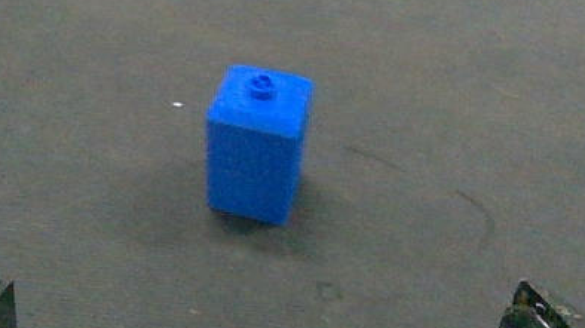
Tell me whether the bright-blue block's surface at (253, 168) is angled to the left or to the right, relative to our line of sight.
Left.

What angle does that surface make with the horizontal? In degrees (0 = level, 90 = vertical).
89°.

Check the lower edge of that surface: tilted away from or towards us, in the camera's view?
Away.

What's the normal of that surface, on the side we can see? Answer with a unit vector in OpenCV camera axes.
(-0.20, 0.69, -0.70)

